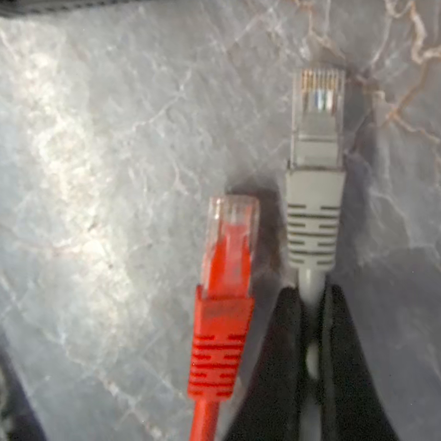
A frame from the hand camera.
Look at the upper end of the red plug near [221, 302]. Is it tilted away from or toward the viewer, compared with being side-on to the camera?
Toward
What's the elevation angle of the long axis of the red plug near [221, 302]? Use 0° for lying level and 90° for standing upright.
6°
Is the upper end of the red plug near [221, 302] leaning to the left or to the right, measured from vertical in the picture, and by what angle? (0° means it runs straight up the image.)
Right by 7°
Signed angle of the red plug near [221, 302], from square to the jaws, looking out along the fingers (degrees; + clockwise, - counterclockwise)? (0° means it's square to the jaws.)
8
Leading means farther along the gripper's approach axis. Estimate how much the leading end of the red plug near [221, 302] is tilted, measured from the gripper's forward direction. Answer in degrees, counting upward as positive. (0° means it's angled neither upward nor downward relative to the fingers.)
61
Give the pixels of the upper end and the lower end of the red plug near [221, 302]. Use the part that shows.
[234, 195] and [206, 440]
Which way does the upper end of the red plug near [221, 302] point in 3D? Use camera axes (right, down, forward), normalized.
[0.09, -0.95, -0.29]
